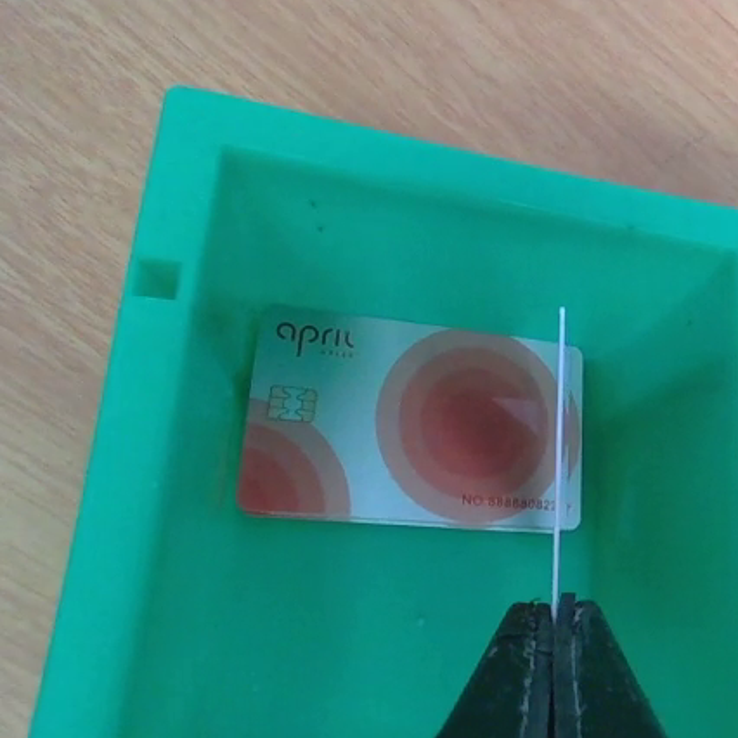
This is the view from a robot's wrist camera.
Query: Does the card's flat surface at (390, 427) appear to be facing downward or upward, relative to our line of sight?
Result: upward
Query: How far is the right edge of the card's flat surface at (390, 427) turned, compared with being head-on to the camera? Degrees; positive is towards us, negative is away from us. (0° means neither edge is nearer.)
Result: -4
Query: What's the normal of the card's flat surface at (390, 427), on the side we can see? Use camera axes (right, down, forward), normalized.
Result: [0.04, -0.25, -0.97]
